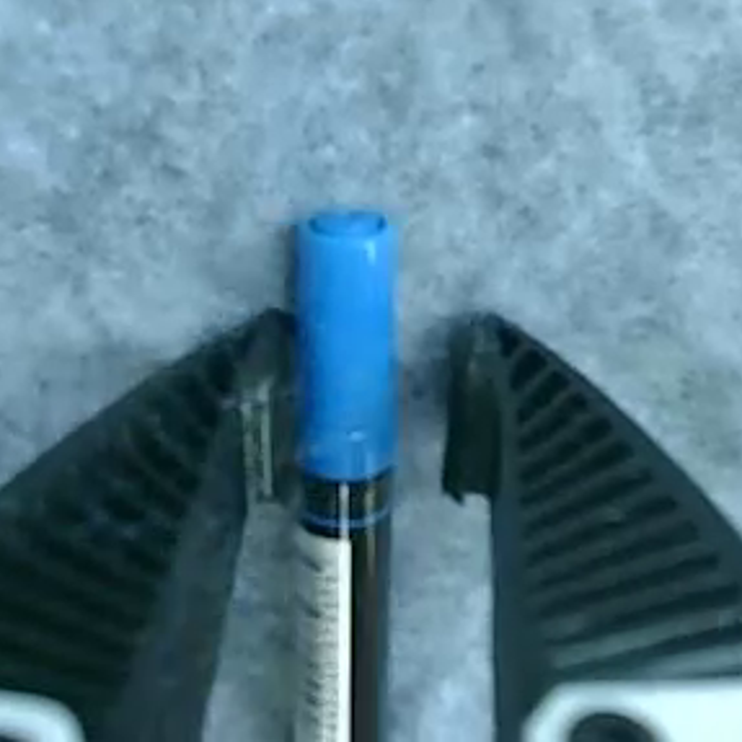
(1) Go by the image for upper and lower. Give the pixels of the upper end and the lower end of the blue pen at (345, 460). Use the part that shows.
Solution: (344, 213) and (346, 740)
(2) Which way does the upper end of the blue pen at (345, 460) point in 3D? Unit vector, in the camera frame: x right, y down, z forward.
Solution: x=0.00, y=-0.93, z=-0.38
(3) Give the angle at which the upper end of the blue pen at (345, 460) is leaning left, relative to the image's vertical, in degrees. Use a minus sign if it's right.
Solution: 0
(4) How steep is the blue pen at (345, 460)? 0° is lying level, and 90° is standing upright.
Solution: 9 deg.
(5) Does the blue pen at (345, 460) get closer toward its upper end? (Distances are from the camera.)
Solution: Yes.
